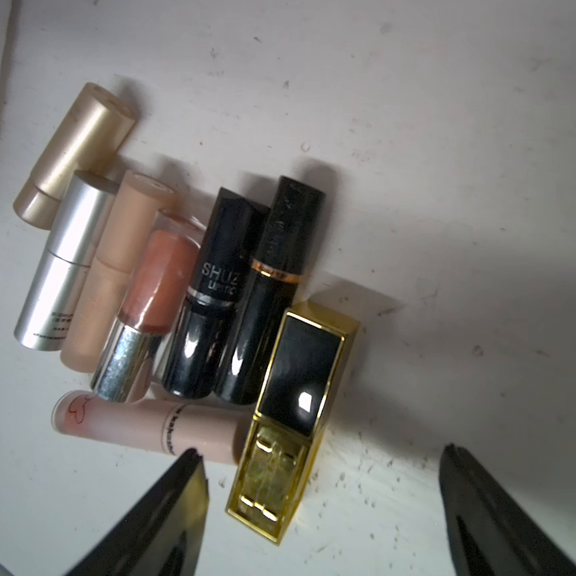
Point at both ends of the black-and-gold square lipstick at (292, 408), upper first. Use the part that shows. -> (321, 306) and (257, 536)
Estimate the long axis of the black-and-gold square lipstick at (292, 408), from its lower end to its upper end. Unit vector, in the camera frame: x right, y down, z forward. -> (0.27, -0.94, -0.20)
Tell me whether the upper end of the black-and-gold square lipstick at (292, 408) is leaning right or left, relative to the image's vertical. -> Right
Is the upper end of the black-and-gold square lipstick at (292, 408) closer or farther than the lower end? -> Closer
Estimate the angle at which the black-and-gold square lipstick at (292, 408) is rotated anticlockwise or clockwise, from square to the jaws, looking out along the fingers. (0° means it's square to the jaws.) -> 17° clockwise
